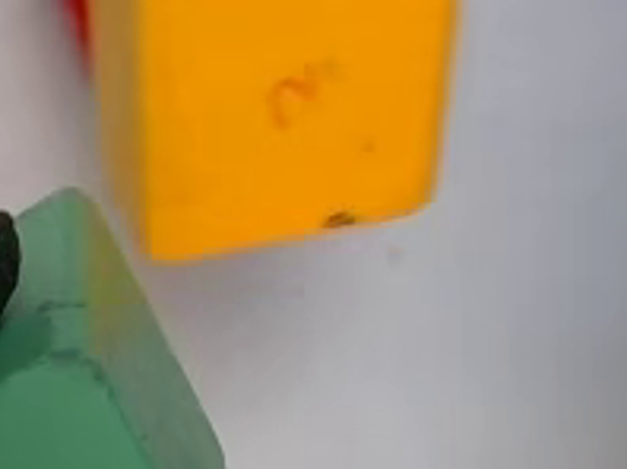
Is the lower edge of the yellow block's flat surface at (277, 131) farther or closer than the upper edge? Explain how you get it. Normal (right, down, forward): (0.26, 0.50, -0.82)
Result: farther
